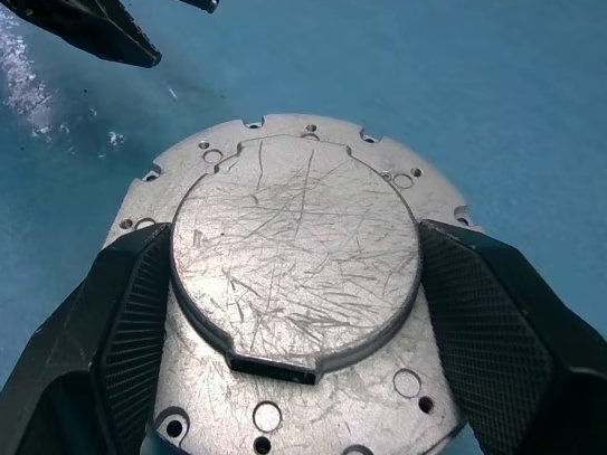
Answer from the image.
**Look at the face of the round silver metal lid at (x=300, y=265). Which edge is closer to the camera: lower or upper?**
lower

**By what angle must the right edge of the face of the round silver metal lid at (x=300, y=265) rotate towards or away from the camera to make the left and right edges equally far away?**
turn it towards the camera by 4°

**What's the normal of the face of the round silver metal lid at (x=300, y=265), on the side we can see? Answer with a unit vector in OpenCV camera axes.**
x=0.07, y=-0.59, z=-0.81

